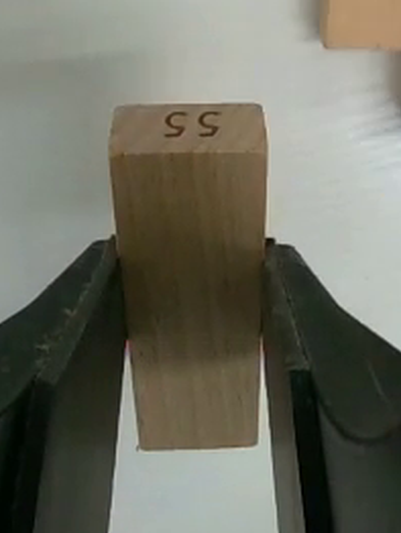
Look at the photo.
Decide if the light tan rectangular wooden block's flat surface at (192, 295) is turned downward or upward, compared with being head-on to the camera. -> Downward.
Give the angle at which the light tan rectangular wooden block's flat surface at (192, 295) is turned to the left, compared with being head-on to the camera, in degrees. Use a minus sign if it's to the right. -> 4
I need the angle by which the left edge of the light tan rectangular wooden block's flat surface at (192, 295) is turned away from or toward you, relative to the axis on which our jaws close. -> Away from me by 1 degree.
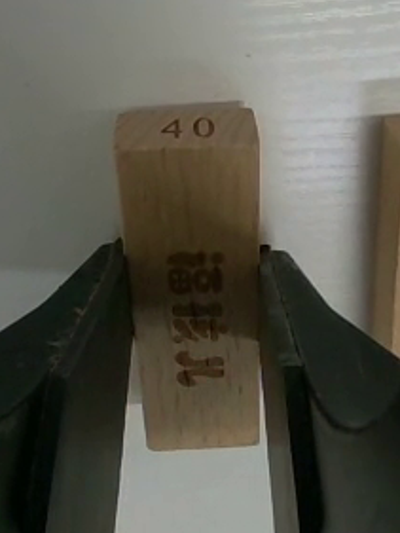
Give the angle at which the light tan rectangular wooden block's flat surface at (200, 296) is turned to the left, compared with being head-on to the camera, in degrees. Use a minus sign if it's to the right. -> -1
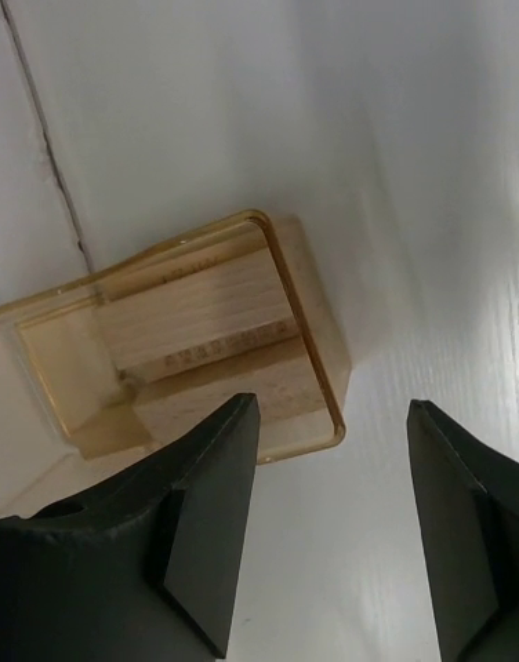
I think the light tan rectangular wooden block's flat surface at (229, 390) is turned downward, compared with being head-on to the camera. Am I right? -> Yes.
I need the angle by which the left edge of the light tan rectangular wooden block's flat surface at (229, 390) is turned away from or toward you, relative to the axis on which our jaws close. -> Away from me by 7 degrees.
